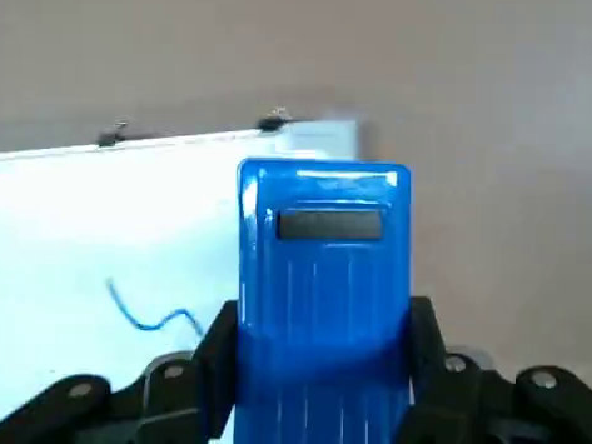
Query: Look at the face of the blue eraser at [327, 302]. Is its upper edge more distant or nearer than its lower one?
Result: Nearer.
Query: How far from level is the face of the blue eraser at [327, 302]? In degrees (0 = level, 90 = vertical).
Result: 13 degrees.
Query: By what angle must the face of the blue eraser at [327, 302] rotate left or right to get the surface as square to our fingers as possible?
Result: Turn it 5 degrees left.
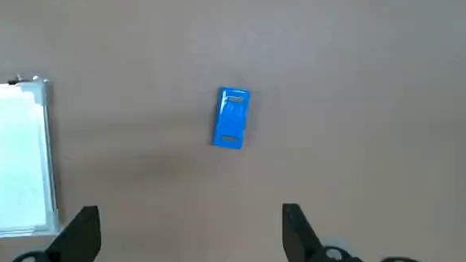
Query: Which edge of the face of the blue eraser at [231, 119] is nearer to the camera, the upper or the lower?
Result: Upper.
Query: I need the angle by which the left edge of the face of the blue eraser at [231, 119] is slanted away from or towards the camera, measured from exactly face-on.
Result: 2 degrees towards.
